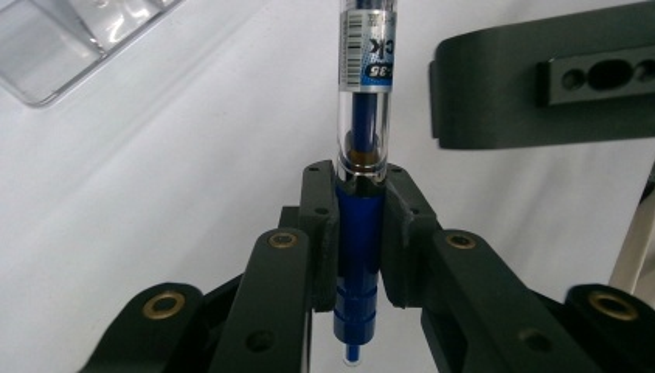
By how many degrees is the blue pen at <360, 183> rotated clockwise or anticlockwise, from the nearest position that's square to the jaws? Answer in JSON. {"direction": "clockwise", "degrees": 1}
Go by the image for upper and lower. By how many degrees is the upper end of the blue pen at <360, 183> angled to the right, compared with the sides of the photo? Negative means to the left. 2
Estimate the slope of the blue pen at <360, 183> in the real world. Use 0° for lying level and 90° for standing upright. 26 deg
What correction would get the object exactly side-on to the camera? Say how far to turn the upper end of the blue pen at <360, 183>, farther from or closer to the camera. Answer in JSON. {"turn": "farther", "degrees": 12}
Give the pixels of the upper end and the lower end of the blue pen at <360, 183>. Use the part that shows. <367, 0> and <354, 364>
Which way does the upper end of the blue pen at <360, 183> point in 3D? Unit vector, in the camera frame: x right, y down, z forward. x=0.02, y=-0.98, z=-0.17
